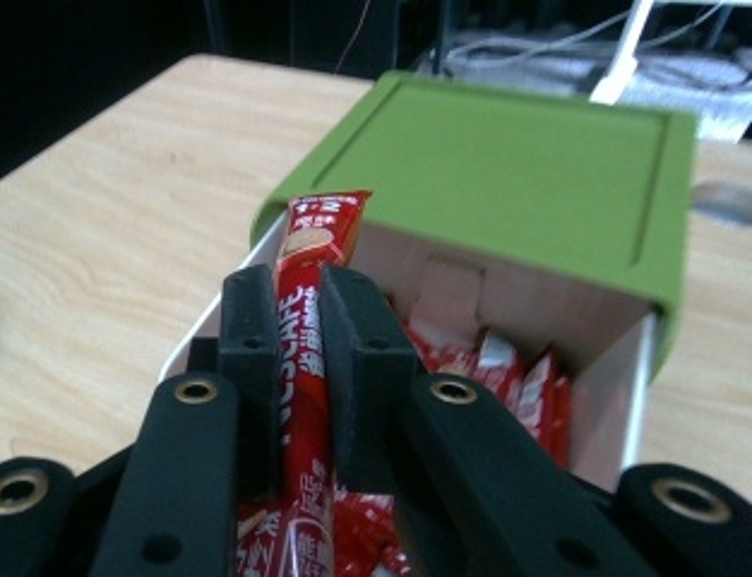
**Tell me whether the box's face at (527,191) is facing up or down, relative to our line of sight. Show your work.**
Normal (right, down, forward): (0.05, -0.72, -0.69)
Result: up

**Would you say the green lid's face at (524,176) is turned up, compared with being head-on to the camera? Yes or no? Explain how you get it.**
Normal (right, down, forward): (0.04, -0.72, -0.69)
Result: yes

